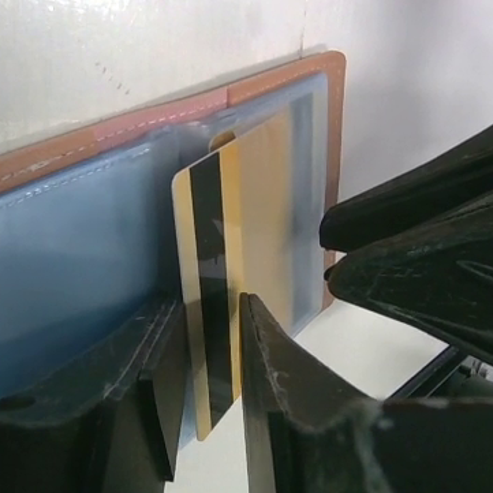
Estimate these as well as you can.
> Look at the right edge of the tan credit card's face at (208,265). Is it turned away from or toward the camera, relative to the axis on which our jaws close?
Away
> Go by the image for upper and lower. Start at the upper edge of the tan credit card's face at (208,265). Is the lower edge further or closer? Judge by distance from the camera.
Further
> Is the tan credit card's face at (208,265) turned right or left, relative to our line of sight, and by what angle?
59 deg right
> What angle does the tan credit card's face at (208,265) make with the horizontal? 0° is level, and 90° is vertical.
11 deg
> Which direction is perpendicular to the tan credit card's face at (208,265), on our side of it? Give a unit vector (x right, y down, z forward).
x=0.87, y=0.18, z=-0.45
